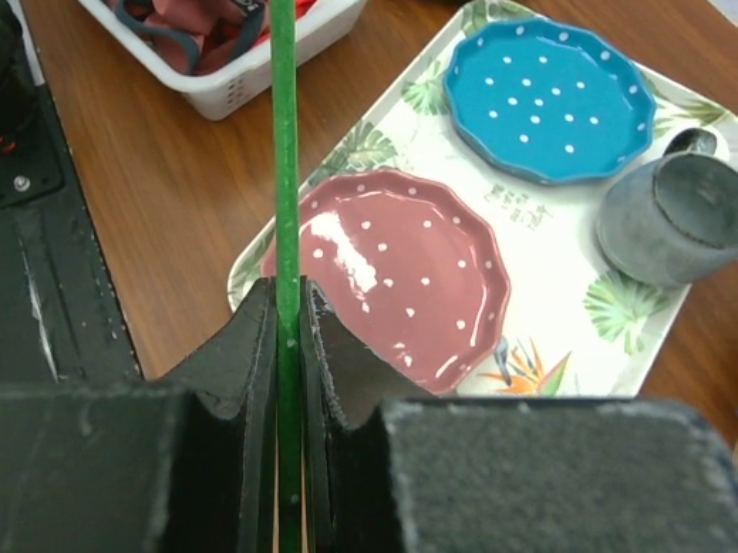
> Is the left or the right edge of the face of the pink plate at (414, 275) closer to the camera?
The left edge
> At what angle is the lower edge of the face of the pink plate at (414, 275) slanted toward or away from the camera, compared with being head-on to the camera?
Toward the camera by 20°
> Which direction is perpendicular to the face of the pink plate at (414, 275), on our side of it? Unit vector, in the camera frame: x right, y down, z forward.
x=0.09, y=-0.34, z=-0.94
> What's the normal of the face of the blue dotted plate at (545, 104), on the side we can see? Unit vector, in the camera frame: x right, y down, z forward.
x=0.11, y=-0.37, z=-0.92
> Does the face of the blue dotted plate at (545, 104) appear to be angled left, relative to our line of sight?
No
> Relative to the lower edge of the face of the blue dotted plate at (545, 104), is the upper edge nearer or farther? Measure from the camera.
Farther
